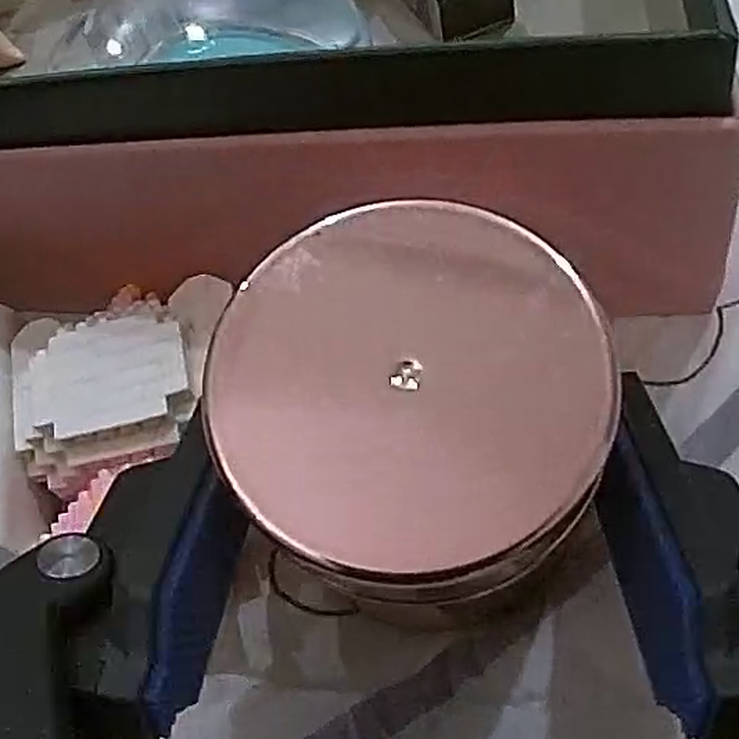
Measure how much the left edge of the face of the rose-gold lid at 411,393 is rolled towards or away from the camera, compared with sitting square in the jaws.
5° away
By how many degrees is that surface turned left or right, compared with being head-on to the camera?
6° left
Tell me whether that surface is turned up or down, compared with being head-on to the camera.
up
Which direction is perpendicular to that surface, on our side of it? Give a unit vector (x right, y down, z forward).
(-0.14, -0.38, -0.92)
